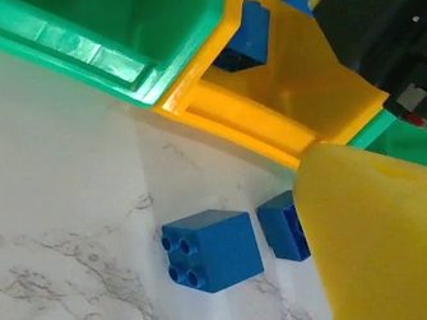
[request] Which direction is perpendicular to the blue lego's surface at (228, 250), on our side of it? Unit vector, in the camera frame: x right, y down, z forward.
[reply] [0.65, -0.07, -0.75]
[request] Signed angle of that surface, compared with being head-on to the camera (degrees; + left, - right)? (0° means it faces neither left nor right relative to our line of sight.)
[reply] -42
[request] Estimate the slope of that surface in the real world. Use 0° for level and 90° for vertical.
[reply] 1°.
